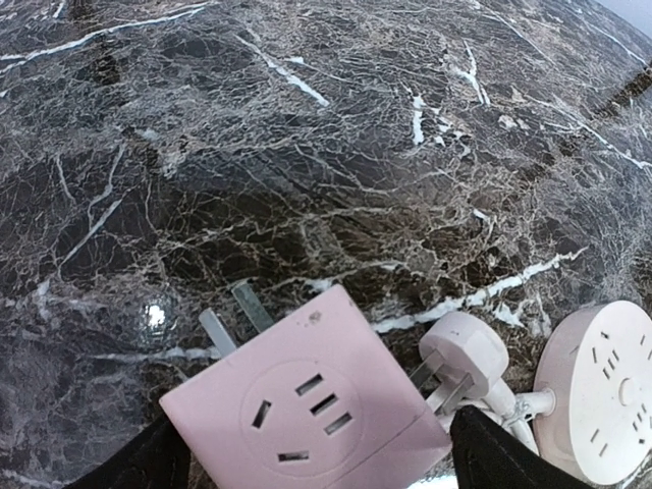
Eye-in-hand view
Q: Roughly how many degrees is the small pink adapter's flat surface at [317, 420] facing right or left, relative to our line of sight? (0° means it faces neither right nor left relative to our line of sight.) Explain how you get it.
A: Normal (right, down, forward): [0.12, -0.31, -0.94]
Result: 6 degrees right.
